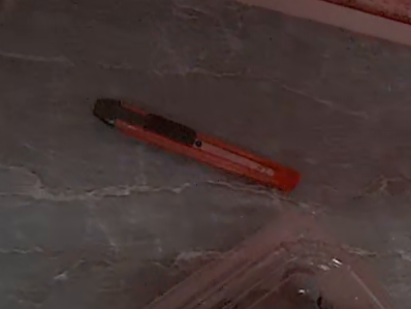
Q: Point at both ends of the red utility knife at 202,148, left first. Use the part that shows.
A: 93,105 and 297,186
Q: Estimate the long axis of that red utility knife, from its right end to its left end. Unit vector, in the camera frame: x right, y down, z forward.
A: x=-0.94, y=-0.34, z=-0.06
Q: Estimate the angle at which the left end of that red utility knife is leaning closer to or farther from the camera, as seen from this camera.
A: 3° closer.
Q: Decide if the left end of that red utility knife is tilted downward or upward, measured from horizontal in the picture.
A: Up.
